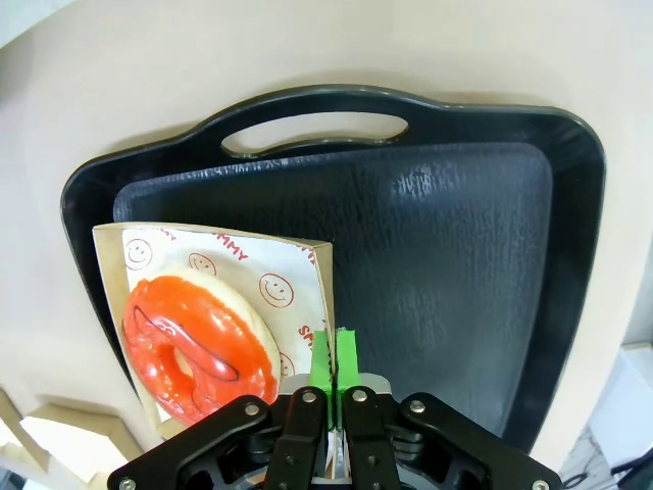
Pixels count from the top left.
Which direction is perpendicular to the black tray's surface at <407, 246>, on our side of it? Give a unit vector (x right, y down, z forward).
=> x=-0.04, y=0.39, z=-0.92
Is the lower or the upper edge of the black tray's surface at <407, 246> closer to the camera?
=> The upper edge.
